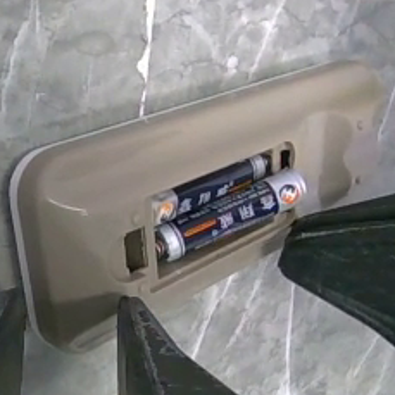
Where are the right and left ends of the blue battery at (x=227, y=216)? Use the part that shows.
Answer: (x=304, y=182) and (x=153, y=249)
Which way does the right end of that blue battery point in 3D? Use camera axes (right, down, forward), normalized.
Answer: x=0.74, y=-0.31, z=0.59
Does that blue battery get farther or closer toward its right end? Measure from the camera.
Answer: farther
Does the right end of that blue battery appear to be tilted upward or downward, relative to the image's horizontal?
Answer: up
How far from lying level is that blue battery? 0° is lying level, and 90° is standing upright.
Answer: 5°
